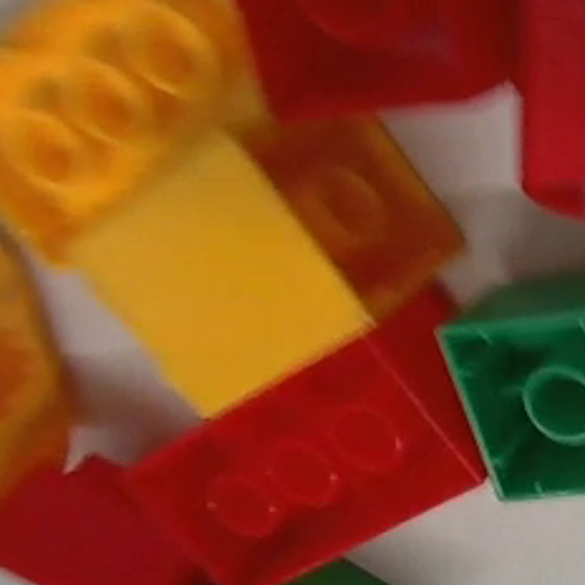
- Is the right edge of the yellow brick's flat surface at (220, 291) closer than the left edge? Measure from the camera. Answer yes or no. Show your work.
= Normal (right, down, forward): [-0.54, 0.40, -0.74]
Result: Yes.
